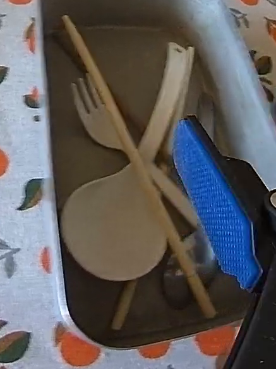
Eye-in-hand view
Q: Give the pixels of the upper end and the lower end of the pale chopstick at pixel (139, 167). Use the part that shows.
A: (65, 14) and (210, 318)
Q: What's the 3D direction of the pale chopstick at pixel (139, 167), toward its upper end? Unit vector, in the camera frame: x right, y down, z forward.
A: x=-0.42, y=-0.90, z=0.11
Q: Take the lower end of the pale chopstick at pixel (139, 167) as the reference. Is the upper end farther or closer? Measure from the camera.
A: Farther.
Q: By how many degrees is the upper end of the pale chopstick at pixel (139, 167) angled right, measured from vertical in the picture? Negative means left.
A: -26
